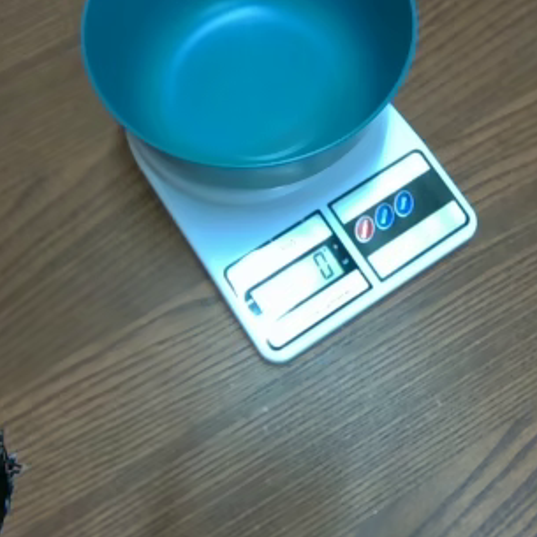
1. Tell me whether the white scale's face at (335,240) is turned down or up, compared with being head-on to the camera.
up
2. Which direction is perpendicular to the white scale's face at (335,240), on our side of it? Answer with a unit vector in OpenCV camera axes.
x=0.02, y=-0.20, z=-0.98
